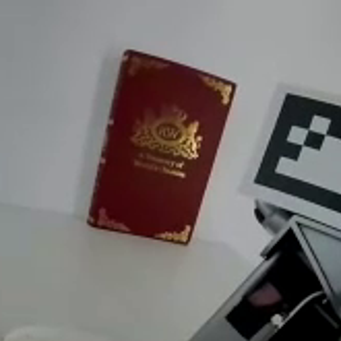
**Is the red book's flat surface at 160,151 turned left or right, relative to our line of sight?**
Right

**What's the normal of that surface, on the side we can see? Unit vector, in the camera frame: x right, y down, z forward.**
(0.19, 0.10, -0.98)

